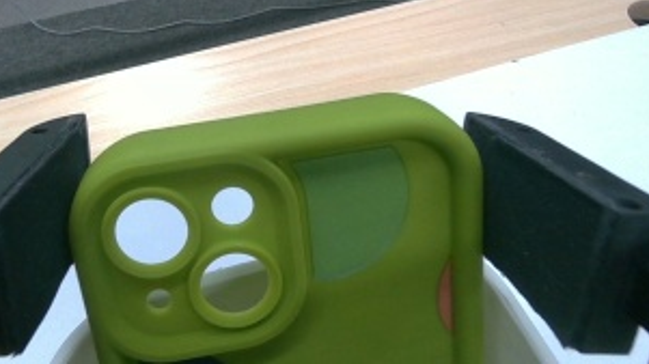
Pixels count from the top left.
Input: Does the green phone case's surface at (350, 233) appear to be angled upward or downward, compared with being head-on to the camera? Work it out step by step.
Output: Normal (right, down, forward): [0.23, 0.29, -0.93]
Result: Downward
